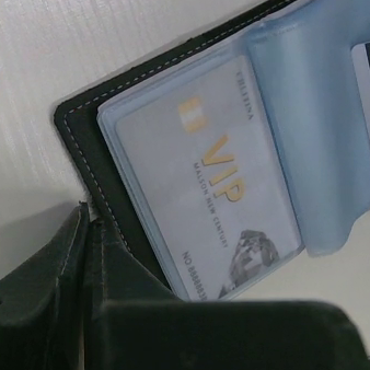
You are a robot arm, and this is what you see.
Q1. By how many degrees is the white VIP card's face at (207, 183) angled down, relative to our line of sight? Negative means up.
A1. 18

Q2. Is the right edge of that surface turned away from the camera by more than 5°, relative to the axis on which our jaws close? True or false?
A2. True.

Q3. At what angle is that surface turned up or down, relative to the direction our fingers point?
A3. 35° up.

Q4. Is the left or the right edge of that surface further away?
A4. The right edge.

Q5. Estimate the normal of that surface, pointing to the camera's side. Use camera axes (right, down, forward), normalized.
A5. (0.47, 0.27, -0.84)

